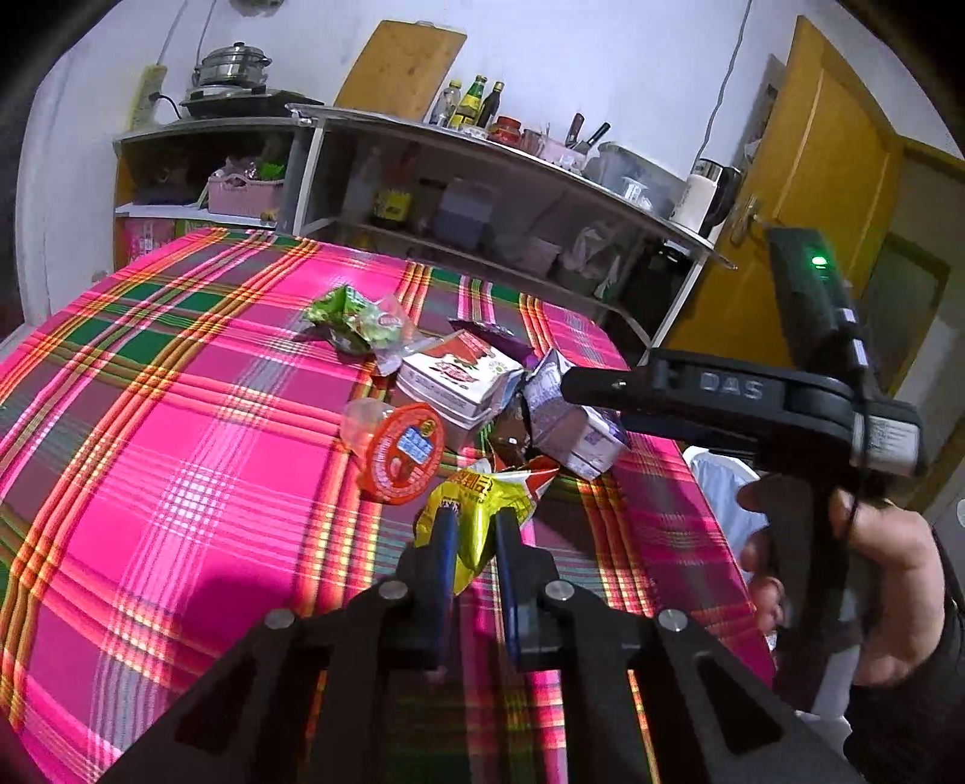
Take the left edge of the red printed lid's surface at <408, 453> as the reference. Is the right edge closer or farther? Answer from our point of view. farther
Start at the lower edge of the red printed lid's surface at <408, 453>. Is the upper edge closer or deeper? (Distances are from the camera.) closer
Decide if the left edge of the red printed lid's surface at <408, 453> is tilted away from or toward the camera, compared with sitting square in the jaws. toward
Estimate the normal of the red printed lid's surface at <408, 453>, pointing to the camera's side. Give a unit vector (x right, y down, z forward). x=0.78, y=0.25, z=-0.58
